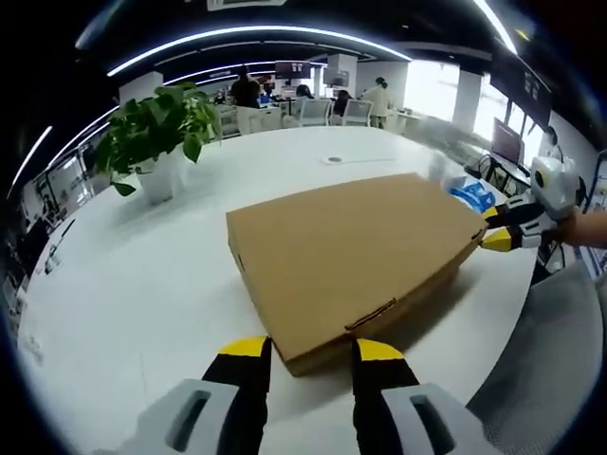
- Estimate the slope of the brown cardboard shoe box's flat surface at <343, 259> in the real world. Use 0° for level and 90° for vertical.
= 0 degrees.
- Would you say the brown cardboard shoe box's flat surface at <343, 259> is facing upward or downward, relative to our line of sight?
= Up.
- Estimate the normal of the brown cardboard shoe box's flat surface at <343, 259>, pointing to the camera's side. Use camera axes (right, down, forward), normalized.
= [-0.02, -0.78, -0.62]
